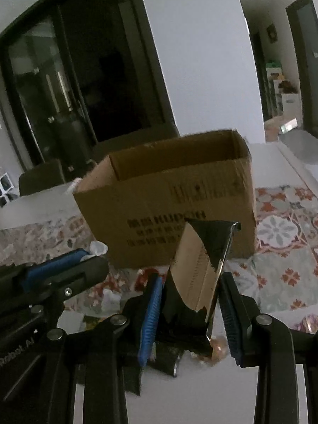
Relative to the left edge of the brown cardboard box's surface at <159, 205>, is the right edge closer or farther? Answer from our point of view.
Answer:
closer
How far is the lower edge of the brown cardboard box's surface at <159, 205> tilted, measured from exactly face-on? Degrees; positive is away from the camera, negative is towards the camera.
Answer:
35
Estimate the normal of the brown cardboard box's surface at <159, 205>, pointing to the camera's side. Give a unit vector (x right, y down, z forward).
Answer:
(-0.17, 0.59, -0.79)
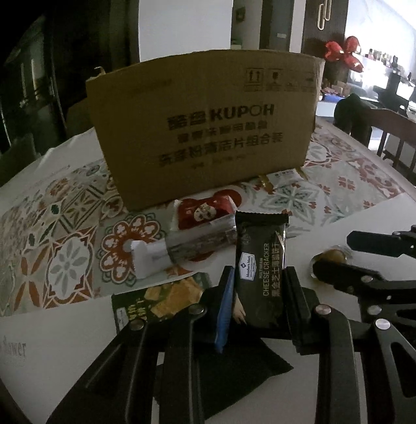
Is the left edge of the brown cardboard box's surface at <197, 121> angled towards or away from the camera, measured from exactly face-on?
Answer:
towards the camera
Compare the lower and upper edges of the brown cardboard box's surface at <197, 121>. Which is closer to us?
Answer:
the upper edge
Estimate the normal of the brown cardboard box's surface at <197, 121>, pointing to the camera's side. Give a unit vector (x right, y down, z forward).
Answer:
(0.27, 0.68, -0.69)
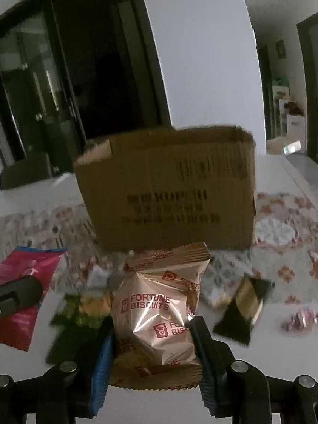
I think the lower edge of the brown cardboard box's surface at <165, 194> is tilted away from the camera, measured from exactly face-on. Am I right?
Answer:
yes
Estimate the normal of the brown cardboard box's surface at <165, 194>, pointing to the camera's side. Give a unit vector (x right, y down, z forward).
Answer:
(-0.18, 0.51, -0.84)
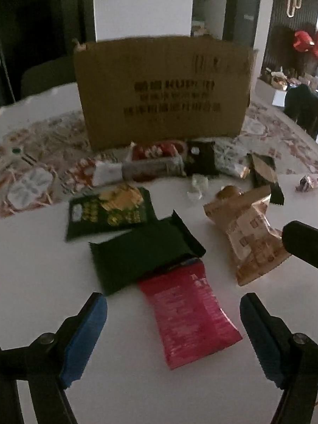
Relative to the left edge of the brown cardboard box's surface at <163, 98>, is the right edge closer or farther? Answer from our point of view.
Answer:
farther
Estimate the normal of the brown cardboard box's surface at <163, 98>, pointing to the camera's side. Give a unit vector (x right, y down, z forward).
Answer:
(0.20, 0.76, -0.62)
